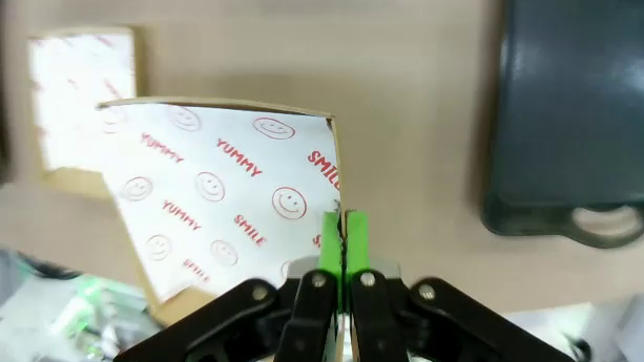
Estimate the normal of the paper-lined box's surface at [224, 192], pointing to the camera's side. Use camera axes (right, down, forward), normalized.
[-0.21, 0.51, -0.84]
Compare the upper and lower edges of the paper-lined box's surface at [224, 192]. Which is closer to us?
upper
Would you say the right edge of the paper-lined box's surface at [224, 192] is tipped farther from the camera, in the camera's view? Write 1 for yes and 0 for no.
0
